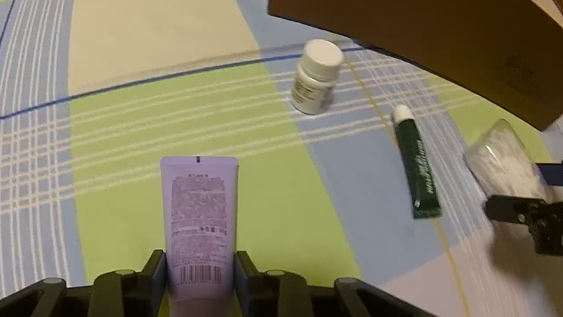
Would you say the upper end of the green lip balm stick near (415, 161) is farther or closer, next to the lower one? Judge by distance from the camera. Farther
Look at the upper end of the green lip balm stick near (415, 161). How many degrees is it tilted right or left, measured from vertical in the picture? Left by 15 degrees
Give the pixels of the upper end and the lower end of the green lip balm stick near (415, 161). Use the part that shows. (398, 105) and (428, 219)
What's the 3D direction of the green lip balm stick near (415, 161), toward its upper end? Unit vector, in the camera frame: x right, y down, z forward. (-0.11, -0.90, 0.43)
